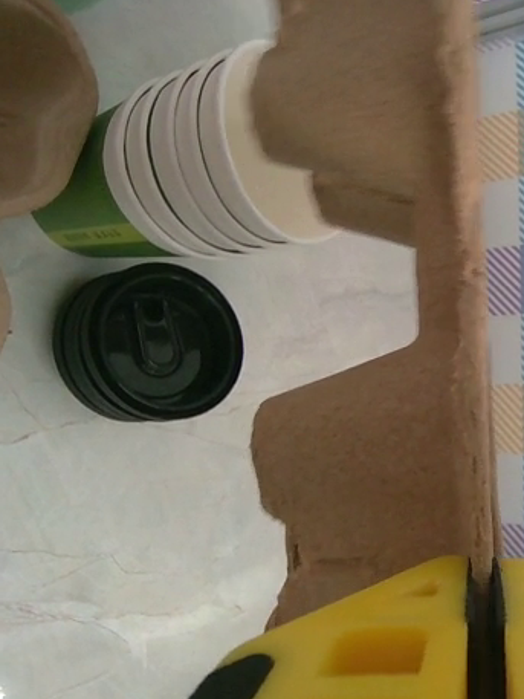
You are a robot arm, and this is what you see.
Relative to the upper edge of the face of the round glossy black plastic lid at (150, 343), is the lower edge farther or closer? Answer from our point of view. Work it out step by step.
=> Normal (right, down, forward): [0.65, -0.15, -0.75]
Result: closer
